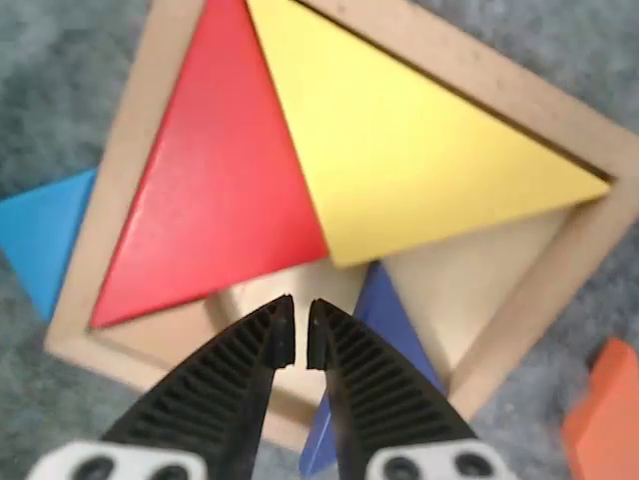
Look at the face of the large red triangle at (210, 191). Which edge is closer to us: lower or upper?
upper
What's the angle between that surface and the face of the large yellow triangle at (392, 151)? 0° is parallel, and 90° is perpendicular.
1 degree
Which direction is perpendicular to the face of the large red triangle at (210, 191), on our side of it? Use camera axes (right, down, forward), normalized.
x=-0.02, y=0.36, z=-0.93
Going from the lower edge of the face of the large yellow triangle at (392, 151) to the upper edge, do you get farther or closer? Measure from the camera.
closer
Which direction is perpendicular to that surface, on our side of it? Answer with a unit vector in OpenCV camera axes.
x=-0.03, y=0.37, z=-0.93
